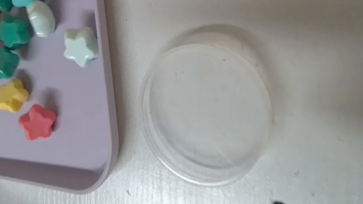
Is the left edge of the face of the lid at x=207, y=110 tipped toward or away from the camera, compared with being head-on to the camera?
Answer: Away from the camera
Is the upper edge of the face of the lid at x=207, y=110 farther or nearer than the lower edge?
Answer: Nearer
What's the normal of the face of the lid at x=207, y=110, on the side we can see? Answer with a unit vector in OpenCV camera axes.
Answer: (-0.40, 0.19, -0.90)
